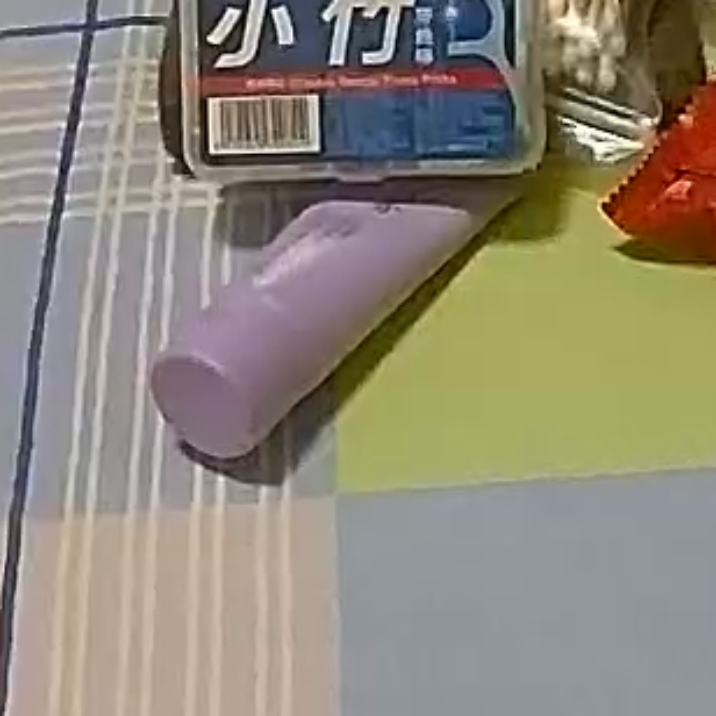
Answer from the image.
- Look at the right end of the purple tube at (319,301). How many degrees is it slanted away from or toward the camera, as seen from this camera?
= 37 deg away
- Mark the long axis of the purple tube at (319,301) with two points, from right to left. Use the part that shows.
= (473,172) and (167,431)
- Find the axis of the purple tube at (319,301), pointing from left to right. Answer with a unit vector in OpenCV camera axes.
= [0.60, -0.53, 0.60]
